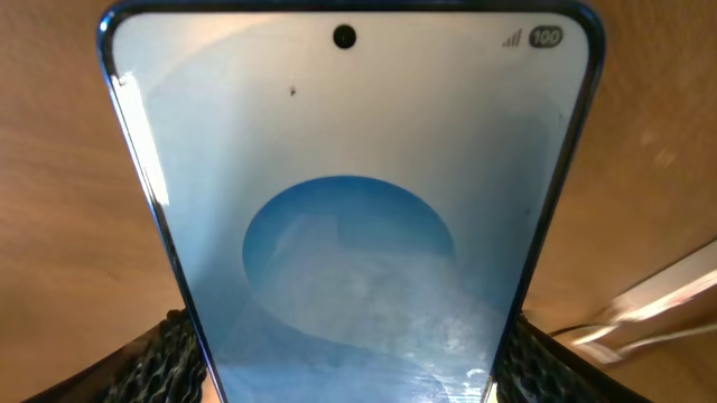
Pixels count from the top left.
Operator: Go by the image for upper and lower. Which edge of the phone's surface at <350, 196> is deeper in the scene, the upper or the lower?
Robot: Lower.
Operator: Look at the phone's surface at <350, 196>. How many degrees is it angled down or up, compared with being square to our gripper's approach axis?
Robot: 2° down.
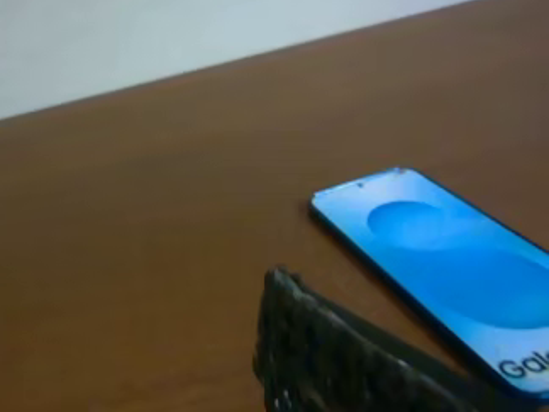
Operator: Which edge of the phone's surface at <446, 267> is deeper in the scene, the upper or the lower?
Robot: Upper.
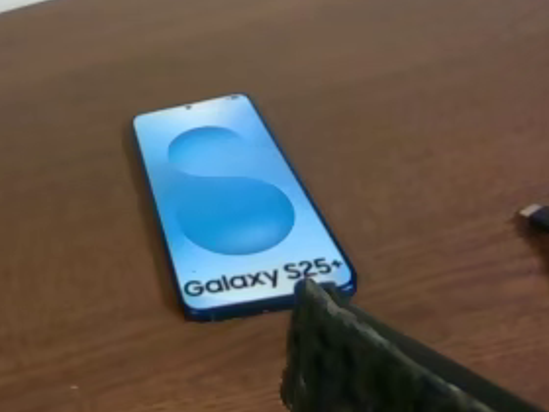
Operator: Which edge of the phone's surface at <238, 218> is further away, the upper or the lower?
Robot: Upper.
